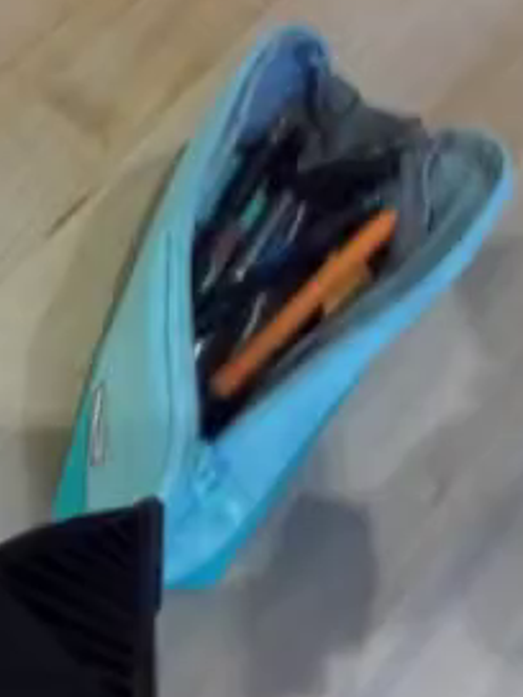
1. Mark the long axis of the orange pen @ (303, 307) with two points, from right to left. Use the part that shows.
(396, 214) and (215, 394)
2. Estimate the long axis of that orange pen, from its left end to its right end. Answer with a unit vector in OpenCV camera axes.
(0.65, -0.65, 0.38)
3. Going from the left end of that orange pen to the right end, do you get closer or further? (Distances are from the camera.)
Further
